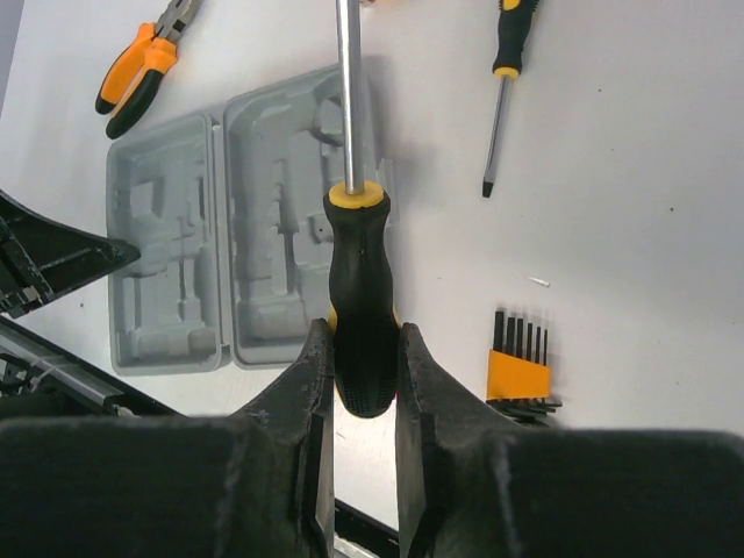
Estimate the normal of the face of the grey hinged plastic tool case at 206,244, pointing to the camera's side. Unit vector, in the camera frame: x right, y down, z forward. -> [-0.40, -0.07, -0.91]
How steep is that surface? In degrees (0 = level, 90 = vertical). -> 3°
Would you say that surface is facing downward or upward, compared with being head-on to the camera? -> up
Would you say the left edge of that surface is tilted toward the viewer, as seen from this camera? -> no
